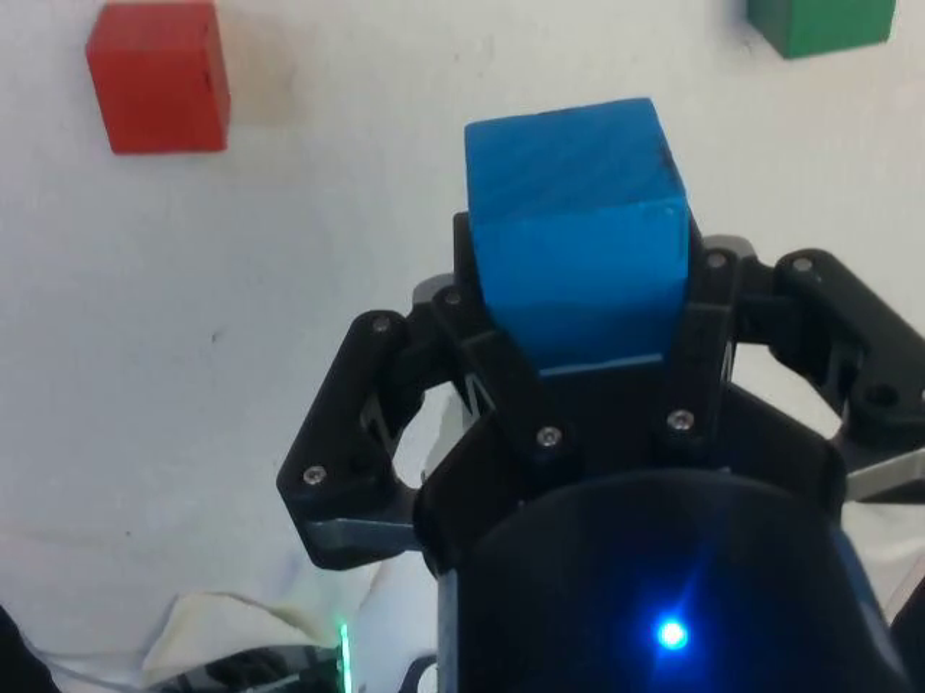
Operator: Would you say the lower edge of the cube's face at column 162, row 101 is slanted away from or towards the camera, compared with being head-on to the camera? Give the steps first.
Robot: Normal (right, down, forward): x=0.12, y=0.67, z=-0.73
Result: away
